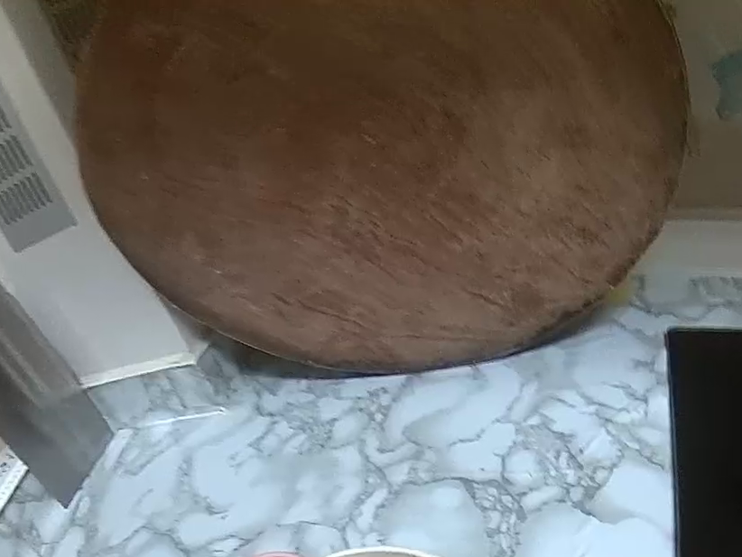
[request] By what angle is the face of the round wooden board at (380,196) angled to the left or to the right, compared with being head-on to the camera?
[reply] To the left by 9 degrees
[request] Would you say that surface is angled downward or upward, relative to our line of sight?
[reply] Downward
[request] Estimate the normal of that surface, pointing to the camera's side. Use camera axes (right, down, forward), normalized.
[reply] x=-0.15, y=0.52, z=-0.84
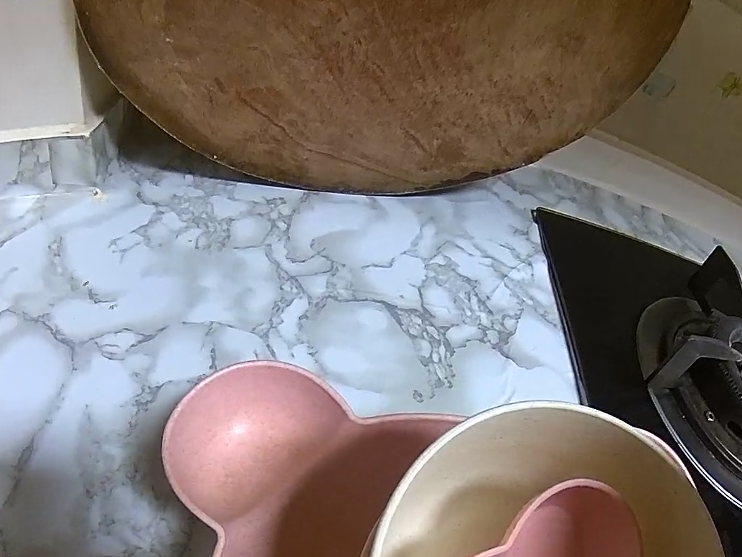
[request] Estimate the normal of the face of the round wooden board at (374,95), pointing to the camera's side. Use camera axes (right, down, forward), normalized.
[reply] x=0.08, y=0.72, z=-0.69
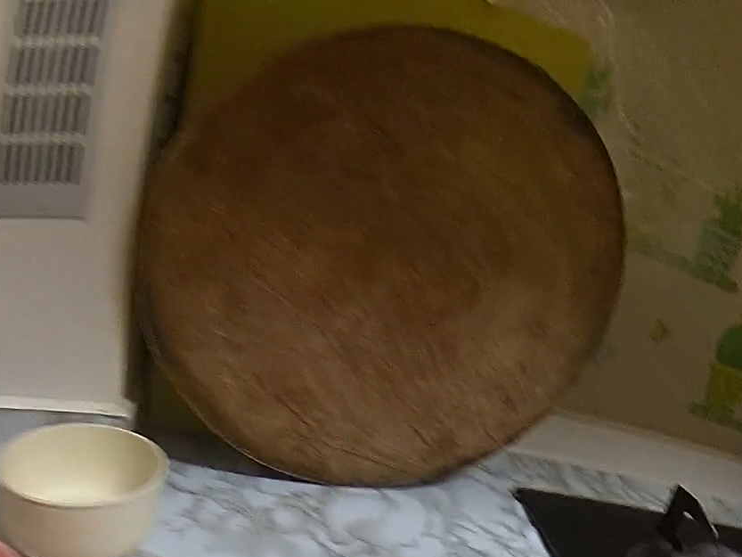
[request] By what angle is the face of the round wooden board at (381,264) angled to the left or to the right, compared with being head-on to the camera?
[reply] To the right by 17 degrees
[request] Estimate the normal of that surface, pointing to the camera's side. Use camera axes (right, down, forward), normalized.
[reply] x=0.27, y=0.27, z=-0.92
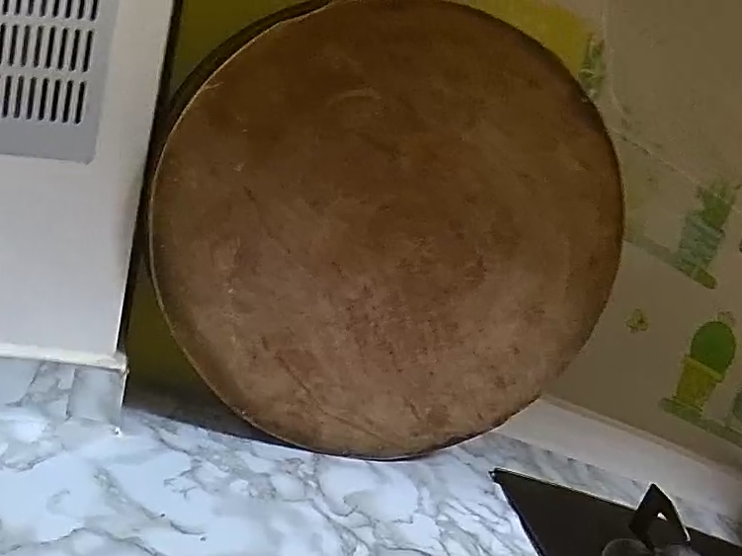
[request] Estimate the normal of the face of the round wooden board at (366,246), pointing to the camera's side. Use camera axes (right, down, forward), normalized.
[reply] x=0.37, y=0.37, z=-0.85
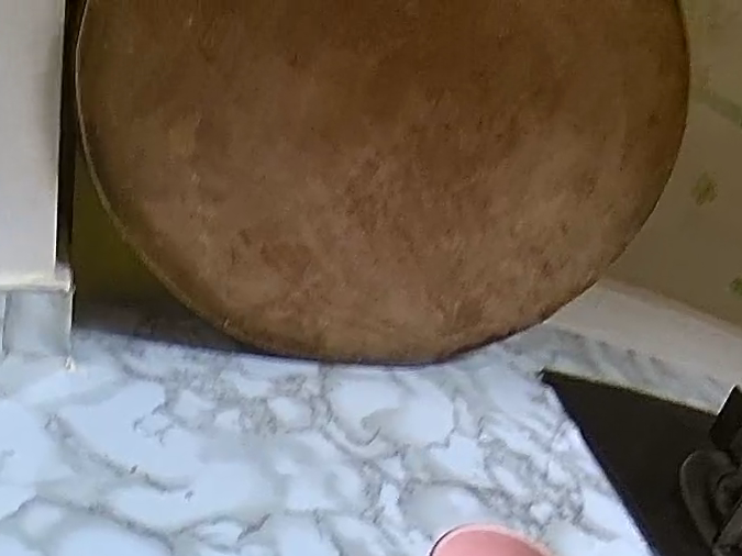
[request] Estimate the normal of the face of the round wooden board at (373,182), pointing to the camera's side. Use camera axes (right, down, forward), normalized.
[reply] x=0.38, y=0.50, z=-0.78
